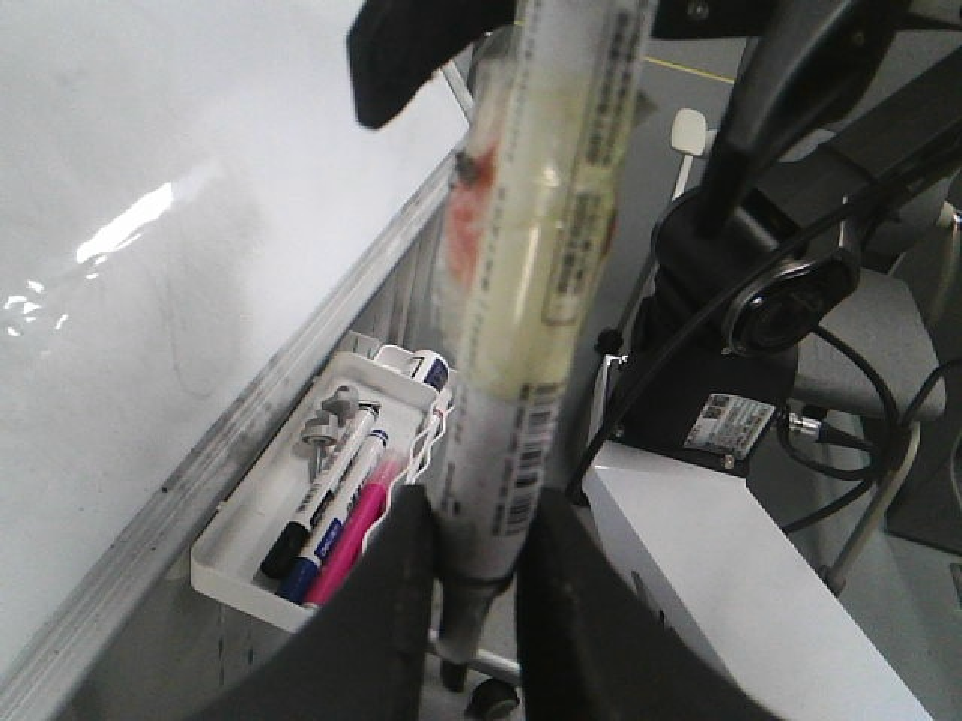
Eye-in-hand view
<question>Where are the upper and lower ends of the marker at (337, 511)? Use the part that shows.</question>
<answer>(382, 430) and (288, 600)</answer>
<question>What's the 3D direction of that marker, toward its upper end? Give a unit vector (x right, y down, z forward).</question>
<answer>x=0.23, y=-0.55, z=0.80</answer>
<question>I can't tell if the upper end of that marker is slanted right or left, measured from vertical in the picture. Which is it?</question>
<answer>Right</answer>
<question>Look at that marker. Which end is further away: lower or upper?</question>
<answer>Upper</answer>
